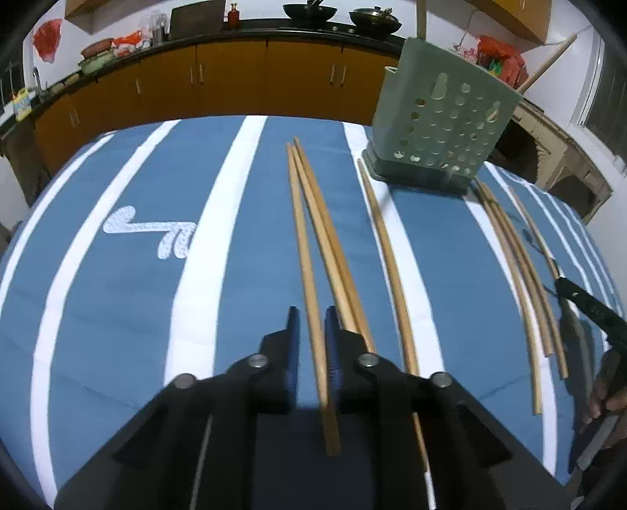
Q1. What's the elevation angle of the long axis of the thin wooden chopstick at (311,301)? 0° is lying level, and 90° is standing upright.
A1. 0°.

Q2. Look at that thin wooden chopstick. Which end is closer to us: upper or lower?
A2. Lower.

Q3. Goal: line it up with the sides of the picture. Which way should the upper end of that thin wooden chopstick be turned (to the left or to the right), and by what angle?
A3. Turn it 8° right.

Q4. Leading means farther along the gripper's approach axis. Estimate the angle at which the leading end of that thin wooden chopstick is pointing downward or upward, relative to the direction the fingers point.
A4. 39° up.

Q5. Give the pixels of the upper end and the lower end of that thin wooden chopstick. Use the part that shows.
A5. (289,144) and (335,455)

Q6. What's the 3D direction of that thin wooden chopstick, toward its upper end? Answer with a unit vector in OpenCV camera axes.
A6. (-0.14, -0.81, 0.58)

